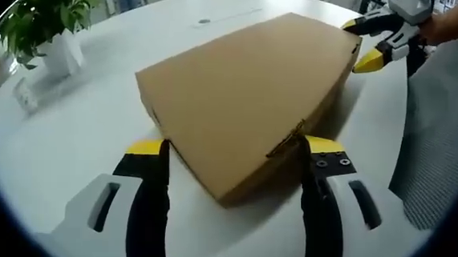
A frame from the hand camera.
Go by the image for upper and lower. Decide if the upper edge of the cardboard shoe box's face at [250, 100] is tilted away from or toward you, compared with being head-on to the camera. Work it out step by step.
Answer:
Normal (right, down, forward): [-0.02, -0.54, -0.84]
Result: away
